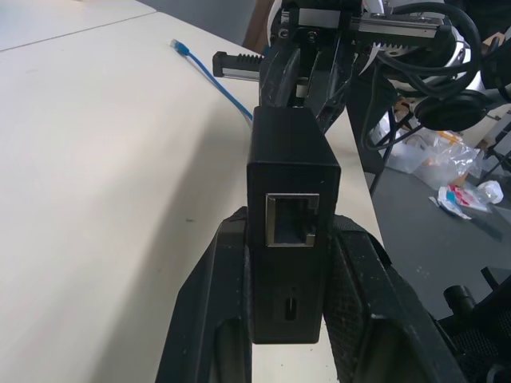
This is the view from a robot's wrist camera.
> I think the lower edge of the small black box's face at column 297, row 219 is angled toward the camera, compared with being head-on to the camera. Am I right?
no
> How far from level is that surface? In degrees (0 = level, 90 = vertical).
68 degrees
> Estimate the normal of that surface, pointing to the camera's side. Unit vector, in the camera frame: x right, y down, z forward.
(0.00, 0.26, -0.97)
